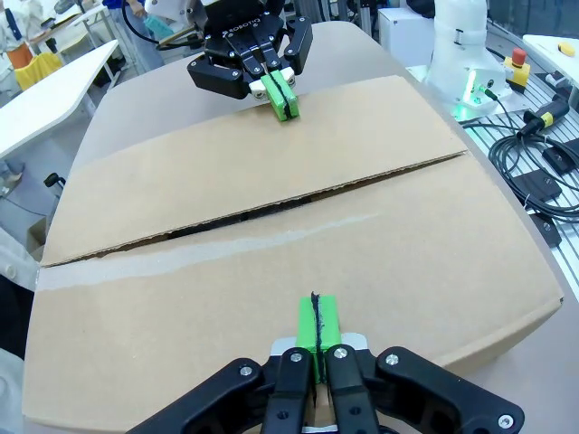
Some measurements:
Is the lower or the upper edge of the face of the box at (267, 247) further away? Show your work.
Normal (right, down, forward): [-0.16, -0.60, -0.79]
Result: Upper.
